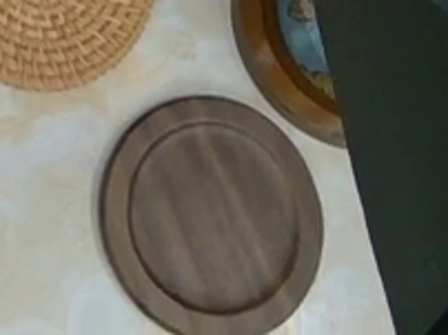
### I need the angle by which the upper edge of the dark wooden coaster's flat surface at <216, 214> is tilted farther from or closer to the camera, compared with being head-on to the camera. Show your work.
Normal (right, down, forward): x=0.35, y=-0.10, z=-0.93
Result: 4° farther from the camera

